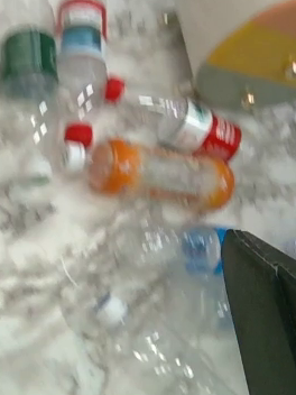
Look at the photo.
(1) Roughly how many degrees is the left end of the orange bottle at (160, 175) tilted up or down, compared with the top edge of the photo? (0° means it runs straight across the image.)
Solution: Up by 11 degrees
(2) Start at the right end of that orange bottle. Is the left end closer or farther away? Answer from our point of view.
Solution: Closer
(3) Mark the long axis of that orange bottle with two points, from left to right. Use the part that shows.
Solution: (89, 162) and (233, 189)
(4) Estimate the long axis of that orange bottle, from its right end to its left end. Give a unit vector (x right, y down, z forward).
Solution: [-0.83, -0.13, -0.55]
